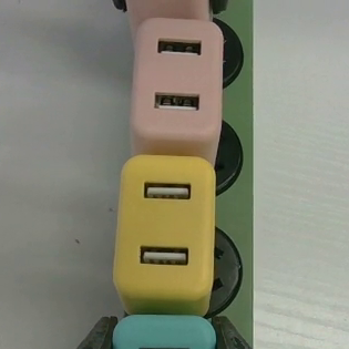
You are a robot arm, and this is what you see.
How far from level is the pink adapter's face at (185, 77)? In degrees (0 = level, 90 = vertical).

4 degrees.

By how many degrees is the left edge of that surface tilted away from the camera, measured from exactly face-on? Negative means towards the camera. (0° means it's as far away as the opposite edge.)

-3

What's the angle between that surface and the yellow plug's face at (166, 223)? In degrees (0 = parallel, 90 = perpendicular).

2 degrees.

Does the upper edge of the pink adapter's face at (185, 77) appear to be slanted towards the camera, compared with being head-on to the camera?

No.

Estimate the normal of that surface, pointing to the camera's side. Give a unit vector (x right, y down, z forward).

x=0.03, y=-0.42, z=-0.91

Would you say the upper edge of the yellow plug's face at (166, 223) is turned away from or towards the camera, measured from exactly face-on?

Away.

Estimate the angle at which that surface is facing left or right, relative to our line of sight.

1 degree left.

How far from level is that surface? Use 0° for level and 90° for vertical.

3 degrees.

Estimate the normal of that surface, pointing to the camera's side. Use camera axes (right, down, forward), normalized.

x=-0.01, y=-0.44, z=-0.90

